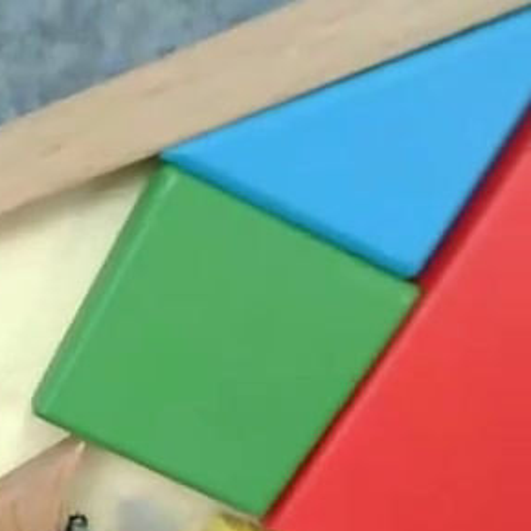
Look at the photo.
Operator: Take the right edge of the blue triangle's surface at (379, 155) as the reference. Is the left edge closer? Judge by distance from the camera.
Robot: Yes
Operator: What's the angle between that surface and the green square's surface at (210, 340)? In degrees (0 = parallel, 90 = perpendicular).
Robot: 1 deg
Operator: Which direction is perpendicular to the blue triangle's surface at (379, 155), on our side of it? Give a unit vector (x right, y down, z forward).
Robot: (0.31, 0.19, -0.93)
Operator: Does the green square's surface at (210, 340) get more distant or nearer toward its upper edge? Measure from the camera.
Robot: Nearer
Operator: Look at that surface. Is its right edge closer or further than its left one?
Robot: Further
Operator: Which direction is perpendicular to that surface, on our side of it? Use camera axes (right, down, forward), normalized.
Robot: (0.30, 0.20, -0.93)
